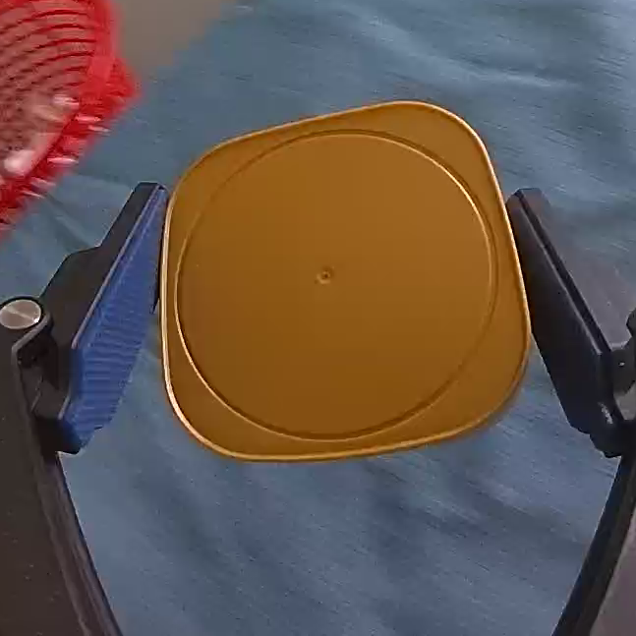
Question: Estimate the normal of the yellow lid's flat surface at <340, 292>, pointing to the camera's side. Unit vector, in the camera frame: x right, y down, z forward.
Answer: [-0.25, -0.22, -0.94]

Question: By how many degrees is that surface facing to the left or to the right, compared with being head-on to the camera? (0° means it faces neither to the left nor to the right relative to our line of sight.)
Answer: 13° left

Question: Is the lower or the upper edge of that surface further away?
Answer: upper

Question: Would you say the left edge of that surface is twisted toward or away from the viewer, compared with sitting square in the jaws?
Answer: away

